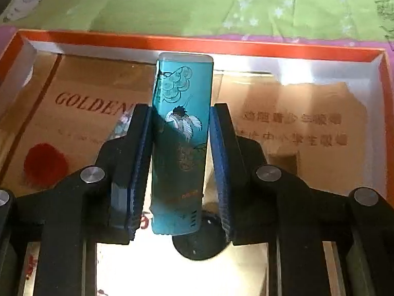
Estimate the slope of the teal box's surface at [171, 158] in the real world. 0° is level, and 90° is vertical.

31 degrees

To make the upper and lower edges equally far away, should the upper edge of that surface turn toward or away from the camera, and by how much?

Turn it 5 degrees away from the camera

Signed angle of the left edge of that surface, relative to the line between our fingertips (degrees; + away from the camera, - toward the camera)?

-6

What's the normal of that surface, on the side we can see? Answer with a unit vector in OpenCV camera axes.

[0.14, 0.05, -0.99]

